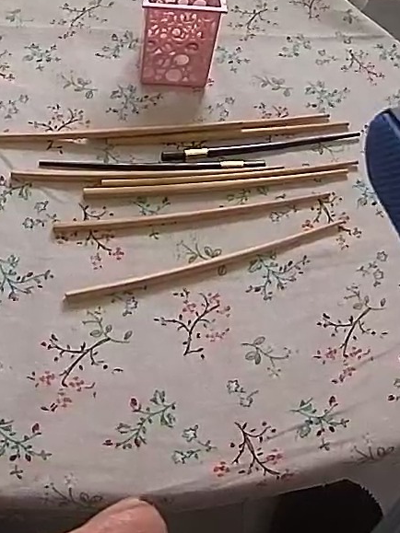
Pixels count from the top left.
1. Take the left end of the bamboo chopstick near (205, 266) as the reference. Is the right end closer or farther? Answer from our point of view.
farther
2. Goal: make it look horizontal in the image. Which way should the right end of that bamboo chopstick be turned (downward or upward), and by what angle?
turn it 15 degrees down
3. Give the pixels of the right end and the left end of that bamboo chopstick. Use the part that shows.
(344, 221) and (63, 297)
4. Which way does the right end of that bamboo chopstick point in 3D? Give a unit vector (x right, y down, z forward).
(0.93, -0.25, 0.29)
